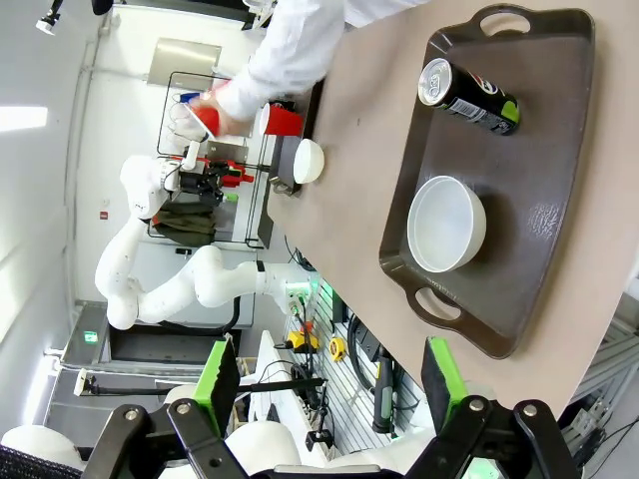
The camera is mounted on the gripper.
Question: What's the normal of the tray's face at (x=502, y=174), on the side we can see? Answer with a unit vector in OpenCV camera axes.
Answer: x=-0.91, y=-0.08, z=-0.41

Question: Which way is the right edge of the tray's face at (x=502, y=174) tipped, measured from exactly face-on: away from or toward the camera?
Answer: toward the camera

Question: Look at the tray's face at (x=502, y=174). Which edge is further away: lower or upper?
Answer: the upper edge

